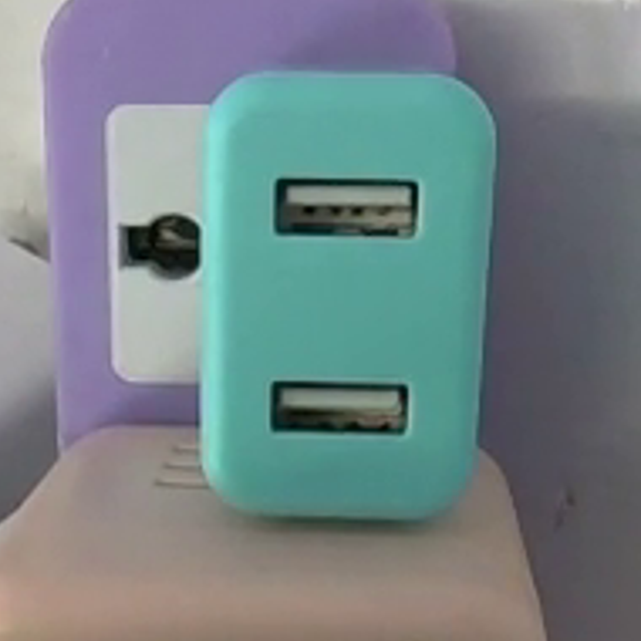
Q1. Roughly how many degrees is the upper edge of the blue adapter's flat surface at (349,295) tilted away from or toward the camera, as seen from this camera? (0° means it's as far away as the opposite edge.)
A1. 1° toward.

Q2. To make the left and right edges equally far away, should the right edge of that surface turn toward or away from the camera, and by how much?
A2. Turn it 2° away from the camera.

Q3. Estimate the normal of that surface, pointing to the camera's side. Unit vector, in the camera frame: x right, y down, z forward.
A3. [-0.05, 0.04, -1.00]

